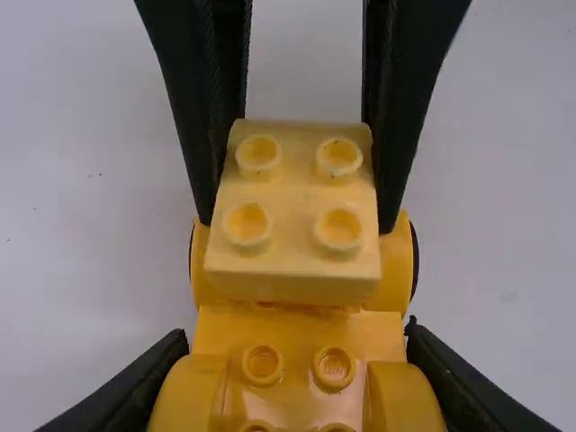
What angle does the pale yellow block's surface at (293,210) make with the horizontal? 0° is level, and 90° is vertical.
3 degrees.

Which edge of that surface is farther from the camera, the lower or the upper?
Upper.

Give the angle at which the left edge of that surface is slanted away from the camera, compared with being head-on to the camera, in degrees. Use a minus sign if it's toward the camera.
0

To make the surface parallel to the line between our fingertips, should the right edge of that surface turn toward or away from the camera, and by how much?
Turn it 1 degree toward the camera.

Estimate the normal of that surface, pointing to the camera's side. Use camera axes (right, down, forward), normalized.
[-0.02, -0.53, -0.85]

